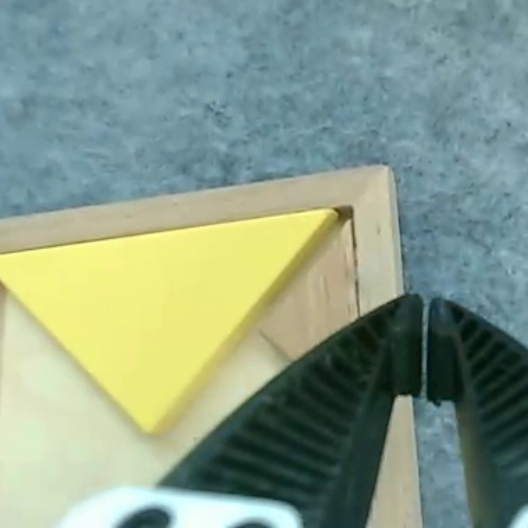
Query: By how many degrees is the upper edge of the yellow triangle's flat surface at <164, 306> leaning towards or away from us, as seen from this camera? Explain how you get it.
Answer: Normal (right, down, forward): [-0.44, -0.14, -0.89]
Result: away by 6°
